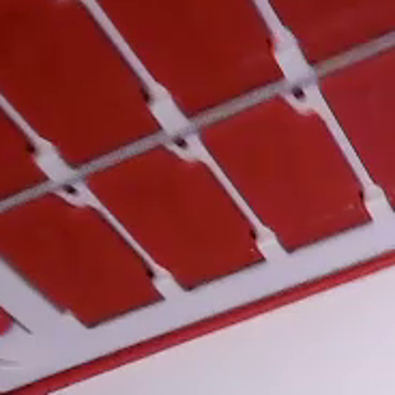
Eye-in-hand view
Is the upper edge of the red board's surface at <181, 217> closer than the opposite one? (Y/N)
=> Y
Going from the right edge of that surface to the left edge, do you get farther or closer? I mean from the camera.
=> farther
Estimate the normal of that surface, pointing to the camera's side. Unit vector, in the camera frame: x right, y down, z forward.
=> x=-0.16, y=0.53, z=-0.83
